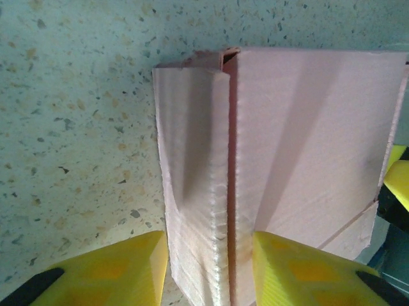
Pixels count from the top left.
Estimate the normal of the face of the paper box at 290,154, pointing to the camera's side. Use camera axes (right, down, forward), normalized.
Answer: x=0.60, y=0.23, z=-0.76
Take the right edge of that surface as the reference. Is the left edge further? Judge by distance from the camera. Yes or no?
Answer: no
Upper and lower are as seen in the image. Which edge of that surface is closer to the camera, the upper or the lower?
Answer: upper
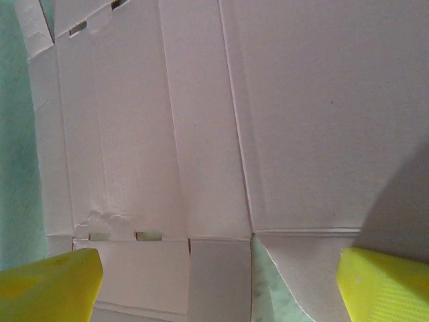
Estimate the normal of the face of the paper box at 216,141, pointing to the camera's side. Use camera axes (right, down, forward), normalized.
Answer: x=-0.56, y=0.01, z=-0.83
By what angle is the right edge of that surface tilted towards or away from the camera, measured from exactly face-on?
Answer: 34° towards
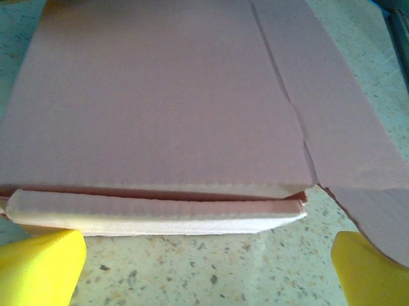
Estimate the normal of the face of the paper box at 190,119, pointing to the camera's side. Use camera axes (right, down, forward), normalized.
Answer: x=0.17, y=-0.49, z=-0.85
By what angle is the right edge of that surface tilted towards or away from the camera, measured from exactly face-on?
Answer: 9° away
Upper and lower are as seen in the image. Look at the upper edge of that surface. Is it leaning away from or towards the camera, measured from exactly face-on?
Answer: away
